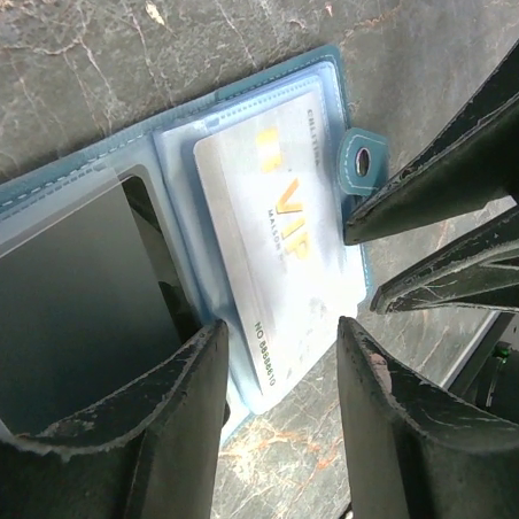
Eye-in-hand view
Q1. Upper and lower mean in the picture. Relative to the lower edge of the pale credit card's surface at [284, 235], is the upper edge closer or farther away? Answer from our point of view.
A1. Closer.

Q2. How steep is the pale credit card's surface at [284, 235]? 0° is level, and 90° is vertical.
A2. 1 degree.

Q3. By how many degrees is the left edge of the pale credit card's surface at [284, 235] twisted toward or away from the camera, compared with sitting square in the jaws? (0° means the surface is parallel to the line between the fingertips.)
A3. Toward the camera by 49 degrees.

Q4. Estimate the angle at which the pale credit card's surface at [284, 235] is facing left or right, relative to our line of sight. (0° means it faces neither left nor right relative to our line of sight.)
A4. Right by 50 degrees.

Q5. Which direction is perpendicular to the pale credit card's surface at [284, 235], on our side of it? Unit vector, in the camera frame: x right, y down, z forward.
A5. (0.73, 0.14, -0.67)

